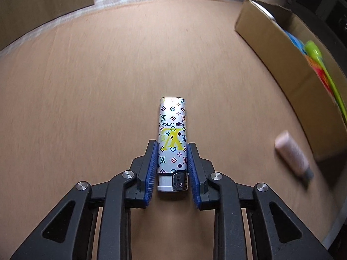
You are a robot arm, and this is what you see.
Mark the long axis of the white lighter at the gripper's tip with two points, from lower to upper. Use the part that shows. (173, 192) and (171, 97)
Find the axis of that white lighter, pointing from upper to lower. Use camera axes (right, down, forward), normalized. (0.02, 0.93, -0.38)
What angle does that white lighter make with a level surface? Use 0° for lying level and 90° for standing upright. 3°
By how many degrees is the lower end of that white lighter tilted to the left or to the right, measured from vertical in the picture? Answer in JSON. {"direction": "right", "degrees": 1}
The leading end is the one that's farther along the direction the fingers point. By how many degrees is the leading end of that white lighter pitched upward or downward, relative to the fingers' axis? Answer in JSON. {"direction": "up", "degrees": 44}
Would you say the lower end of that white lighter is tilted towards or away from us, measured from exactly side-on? towards
